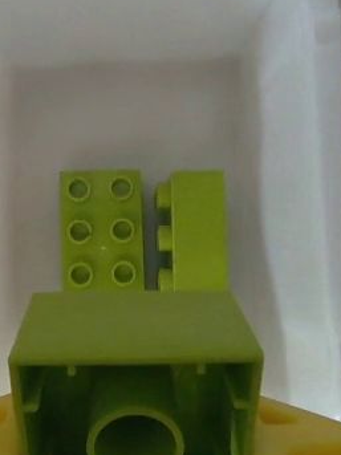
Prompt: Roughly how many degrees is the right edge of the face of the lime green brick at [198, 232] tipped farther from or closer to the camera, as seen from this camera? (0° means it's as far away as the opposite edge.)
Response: 6° farther from the camera

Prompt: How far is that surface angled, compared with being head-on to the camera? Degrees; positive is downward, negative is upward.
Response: -4

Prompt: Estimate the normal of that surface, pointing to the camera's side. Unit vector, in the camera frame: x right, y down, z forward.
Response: (0.05, -0.09, -0.99)

